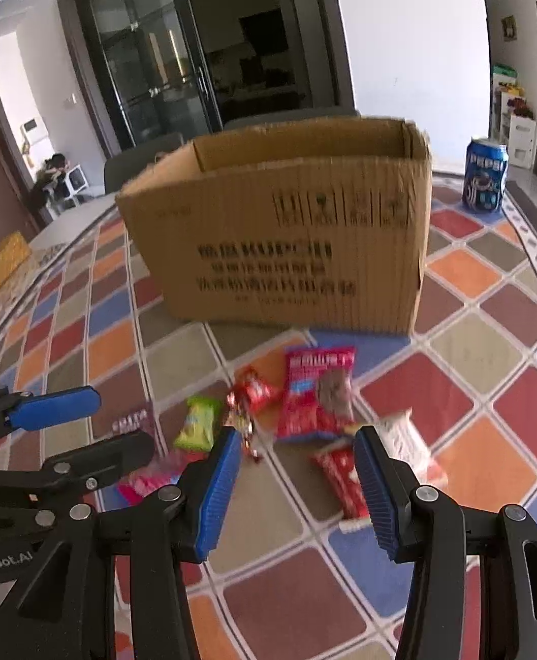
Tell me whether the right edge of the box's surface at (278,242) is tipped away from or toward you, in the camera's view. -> Toward.
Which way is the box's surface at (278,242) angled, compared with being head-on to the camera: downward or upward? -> Down.
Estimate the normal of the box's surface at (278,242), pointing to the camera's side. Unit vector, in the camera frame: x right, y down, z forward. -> x=-0.28, y=0.76, z=-0.58
